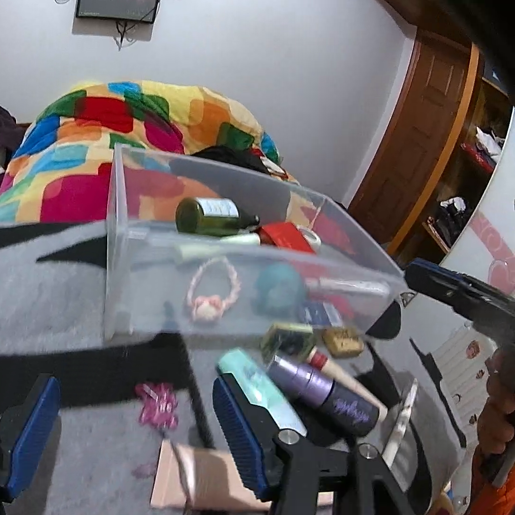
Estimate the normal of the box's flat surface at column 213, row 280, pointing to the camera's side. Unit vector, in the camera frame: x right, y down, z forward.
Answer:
[0.36, 0.64, -0.68]
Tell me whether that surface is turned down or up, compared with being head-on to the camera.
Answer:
down
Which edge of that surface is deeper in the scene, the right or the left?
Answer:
right
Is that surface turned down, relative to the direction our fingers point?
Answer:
yes
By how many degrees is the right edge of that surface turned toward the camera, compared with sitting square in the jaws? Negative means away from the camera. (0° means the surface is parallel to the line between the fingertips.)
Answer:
-4
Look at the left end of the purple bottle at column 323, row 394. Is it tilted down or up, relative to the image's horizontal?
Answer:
up
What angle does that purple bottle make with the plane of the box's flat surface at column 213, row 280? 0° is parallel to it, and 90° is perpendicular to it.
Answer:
44 deg
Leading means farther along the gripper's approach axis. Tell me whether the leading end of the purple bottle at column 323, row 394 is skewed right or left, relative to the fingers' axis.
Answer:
left
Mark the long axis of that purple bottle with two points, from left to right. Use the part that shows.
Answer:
column 270, row 363 and column 374, row 426
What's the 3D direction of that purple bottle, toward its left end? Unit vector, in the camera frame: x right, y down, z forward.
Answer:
[-0.89, -0.41, 0.17]
